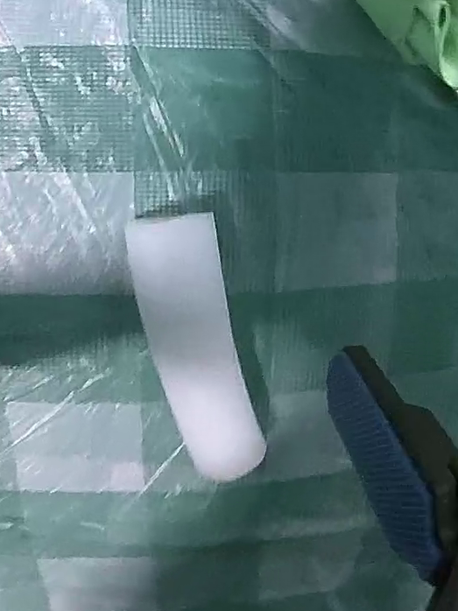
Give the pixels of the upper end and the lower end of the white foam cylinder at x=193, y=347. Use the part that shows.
x=158, y=212 and x=227, y=481
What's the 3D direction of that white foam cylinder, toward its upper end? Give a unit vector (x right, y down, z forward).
(-0.22, -0.92, -0.32)
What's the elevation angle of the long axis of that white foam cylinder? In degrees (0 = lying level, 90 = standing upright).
2 degrees
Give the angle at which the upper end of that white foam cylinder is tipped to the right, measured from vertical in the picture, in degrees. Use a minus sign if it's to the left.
-14
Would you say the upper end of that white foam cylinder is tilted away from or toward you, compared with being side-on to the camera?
toward
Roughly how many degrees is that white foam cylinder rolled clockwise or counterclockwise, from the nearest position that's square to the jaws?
CCW by 15 degrees
